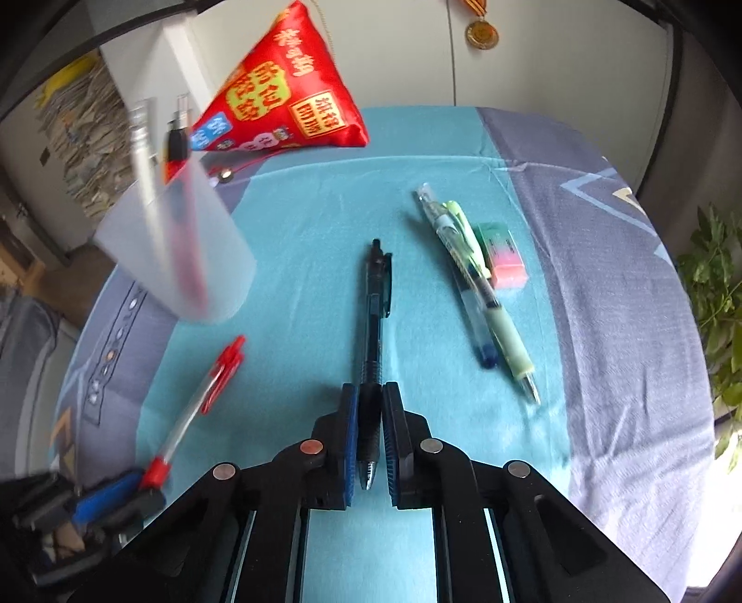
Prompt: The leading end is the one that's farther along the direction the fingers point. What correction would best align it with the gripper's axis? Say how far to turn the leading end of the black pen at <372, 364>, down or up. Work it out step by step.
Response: Ends: upper <381, 239>; lower <363, 489>
Axis, lower to upper (right, down, forward): x=0.07, y=-0.82, z=0.57
Fingers: x=-0.01, y=-0.20, z=0.98
Result: Turn it down by 43°

